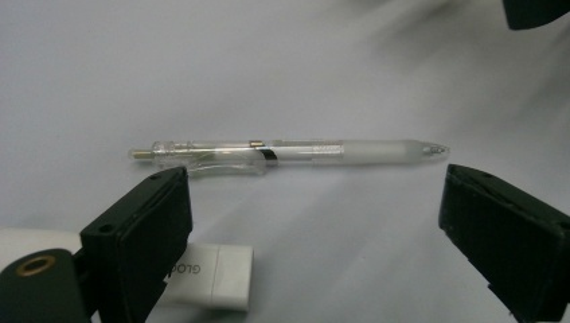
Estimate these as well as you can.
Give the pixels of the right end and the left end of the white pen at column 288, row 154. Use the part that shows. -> column 449, row 150 and column 129, row 158
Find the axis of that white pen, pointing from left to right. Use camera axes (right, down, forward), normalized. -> (0.99, -0.03, 0.12)
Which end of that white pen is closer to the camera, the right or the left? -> Left
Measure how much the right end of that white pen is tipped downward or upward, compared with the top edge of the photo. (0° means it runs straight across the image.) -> 1 degree up
